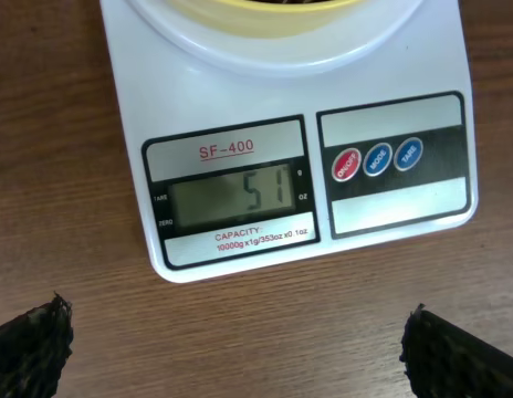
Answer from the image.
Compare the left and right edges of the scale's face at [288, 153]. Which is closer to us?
Left
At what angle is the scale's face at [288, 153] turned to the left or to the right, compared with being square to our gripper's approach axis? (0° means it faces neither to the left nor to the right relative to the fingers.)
Right by 7 degrees
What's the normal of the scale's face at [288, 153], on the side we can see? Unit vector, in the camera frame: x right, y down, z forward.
x=0.15, y=0.11, z=-0.98
